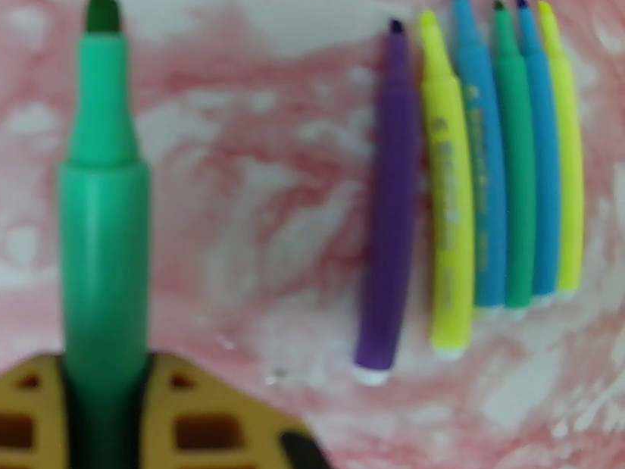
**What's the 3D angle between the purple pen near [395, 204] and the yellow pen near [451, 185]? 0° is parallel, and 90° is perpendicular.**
9 degrees

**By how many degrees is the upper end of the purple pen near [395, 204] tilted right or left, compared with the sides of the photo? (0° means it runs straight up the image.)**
right by 4 degrees

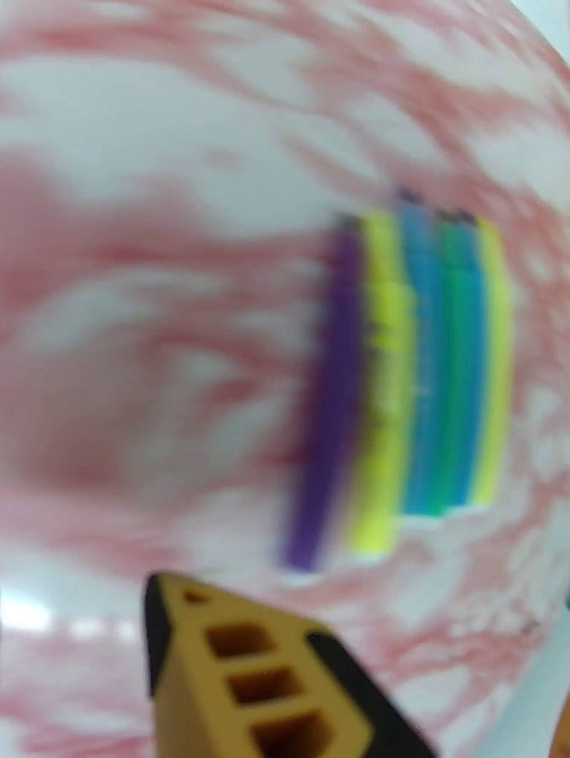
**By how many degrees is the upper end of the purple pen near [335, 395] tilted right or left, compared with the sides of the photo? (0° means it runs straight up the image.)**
right by 8 degrees

